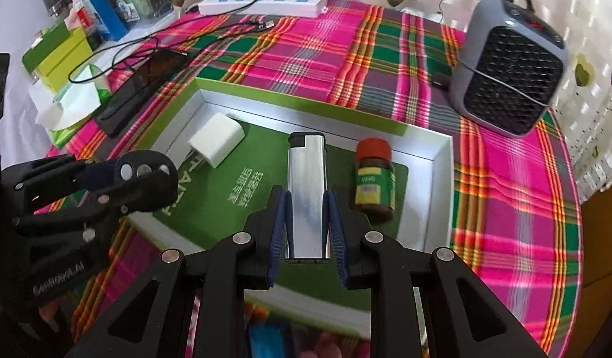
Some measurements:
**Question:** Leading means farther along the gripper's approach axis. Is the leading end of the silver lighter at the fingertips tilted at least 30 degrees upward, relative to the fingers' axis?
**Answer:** Yes

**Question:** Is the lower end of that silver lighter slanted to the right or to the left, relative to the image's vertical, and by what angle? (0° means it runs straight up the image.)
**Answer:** 1 degree to the right

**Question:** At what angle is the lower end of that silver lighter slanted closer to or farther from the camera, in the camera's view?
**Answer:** 18 degrees closer to the camera

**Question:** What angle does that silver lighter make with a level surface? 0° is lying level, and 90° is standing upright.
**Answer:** 6 degrees

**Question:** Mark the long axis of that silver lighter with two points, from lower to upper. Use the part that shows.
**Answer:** <309, 263> and <306, 131>

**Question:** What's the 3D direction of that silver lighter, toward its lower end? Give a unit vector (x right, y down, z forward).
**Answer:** x=0.02, y=0.93, z=-0.36

